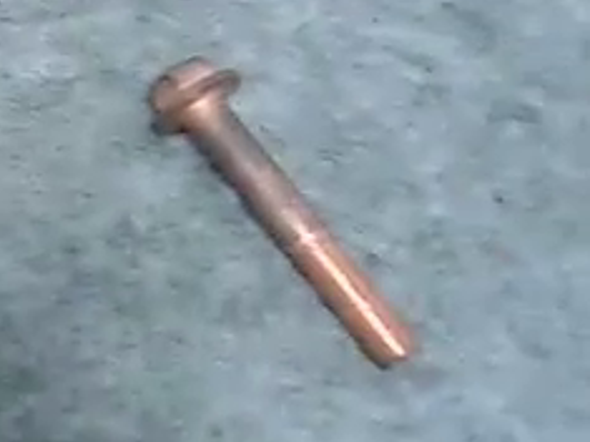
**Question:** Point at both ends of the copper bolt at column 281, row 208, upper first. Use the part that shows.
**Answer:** column 169, row 69 and column 403, row 359

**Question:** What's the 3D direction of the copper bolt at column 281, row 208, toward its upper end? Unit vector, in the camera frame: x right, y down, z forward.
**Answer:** [-0.58, -0.80, 0.18]

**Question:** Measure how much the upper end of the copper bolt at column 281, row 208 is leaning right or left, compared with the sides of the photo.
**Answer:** 39° left

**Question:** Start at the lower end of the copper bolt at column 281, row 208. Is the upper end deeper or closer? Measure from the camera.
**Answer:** deeper

